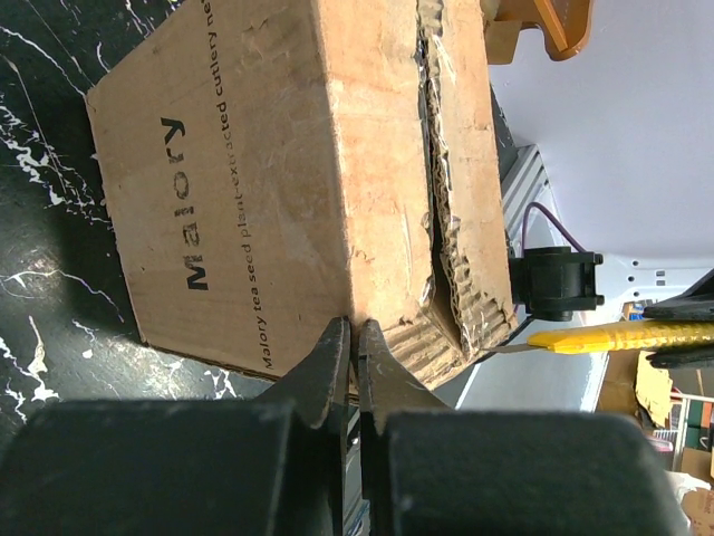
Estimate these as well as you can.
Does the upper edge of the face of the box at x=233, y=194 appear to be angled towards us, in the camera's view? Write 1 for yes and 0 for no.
1
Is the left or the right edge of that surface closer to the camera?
right
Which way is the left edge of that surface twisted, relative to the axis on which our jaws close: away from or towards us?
away
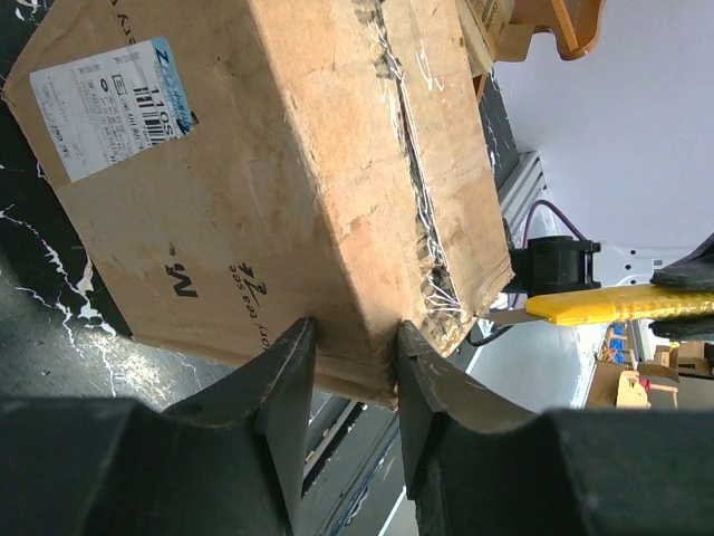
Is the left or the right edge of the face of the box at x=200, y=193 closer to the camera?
right
